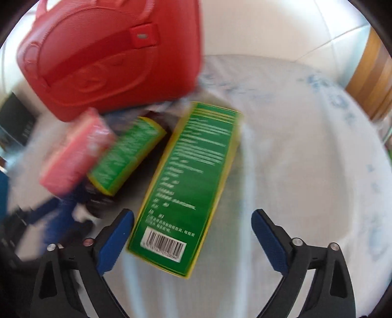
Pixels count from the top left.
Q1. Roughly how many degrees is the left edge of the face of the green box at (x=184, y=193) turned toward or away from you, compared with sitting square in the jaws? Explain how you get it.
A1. Normal (right, down, forward): (-0.04, -0.43, -0.90)
Line between the fingertips: (1.00, 0.00, 0.02)
Result: 3° away from me

